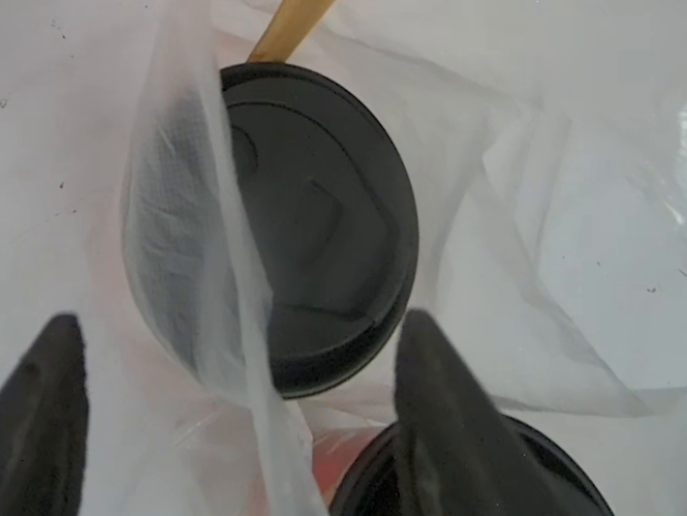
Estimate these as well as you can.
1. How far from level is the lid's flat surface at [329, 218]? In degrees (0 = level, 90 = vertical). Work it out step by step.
Normal (right, down, forward): [0.28, -0.17, -0.94]
Up: [0.31, -0.12, -0.94]
Result: 3°
